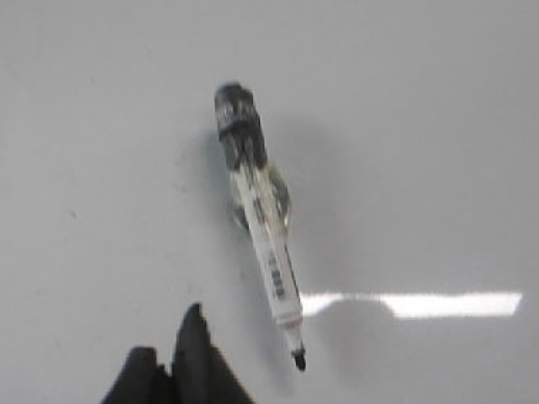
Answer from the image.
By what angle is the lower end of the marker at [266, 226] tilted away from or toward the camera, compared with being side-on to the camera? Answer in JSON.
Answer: {"direction": "toward", "degrees": 5}
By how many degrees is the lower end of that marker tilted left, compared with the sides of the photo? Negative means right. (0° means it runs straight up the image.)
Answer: -15
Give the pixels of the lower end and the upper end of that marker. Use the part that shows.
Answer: [305, 369] and [227, 84]
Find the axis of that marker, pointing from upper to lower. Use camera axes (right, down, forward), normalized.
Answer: (0.26, 0.96, -0.12)
